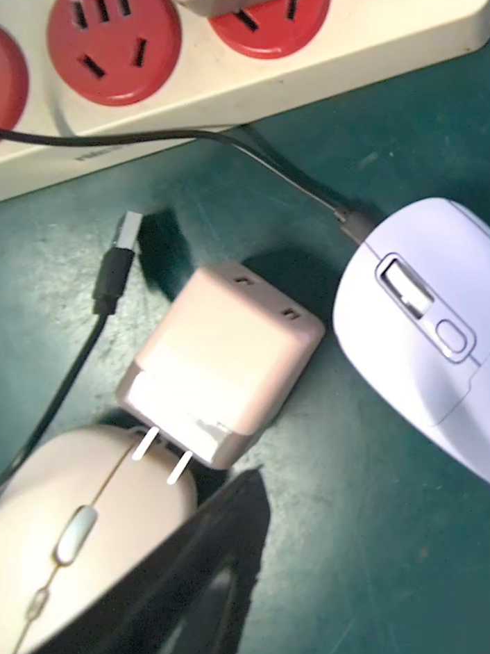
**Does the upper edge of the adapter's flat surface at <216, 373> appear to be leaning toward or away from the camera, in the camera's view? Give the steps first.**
Normal (right, down, forward): [-0.30, 0.10, -0.95]
Result: toward

